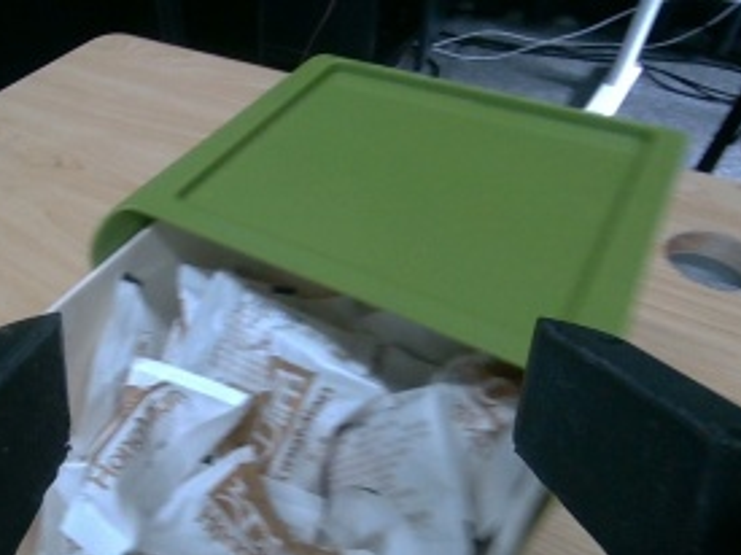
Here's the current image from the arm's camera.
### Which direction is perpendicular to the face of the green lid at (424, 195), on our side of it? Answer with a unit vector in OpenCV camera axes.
[0.09, -0.73, -0.68]

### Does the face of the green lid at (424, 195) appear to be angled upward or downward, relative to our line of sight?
Upward

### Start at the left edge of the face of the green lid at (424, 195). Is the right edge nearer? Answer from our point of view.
No

